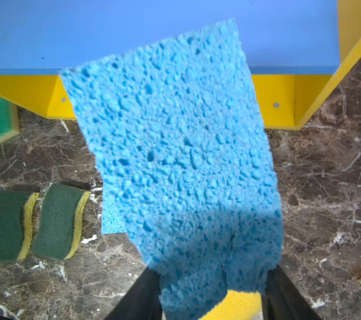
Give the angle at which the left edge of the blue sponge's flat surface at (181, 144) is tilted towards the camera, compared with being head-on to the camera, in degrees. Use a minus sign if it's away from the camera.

3

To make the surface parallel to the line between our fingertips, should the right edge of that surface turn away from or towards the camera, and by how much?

turn it 12° towards the camera

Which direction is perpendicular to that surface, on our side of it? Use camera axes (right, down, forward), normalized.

[0.05, 0.08, -1.00]

